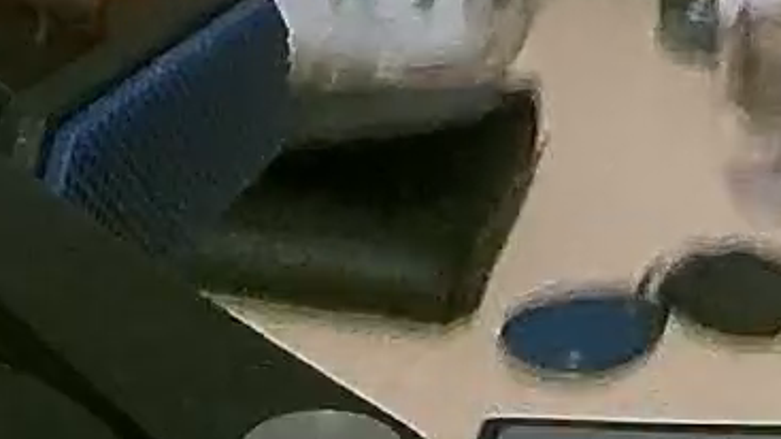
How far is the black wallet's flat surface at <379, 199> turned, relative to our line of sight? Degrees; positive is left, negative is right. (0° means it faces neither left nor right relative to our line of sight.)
4
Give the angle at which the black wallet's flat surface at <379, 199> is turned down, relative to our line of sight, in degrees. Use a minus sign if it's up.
-56
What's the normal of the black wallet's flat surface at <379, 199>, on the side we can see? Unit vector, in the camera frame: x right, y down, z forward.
x=-0.04, y=-0.82, z=-0.57
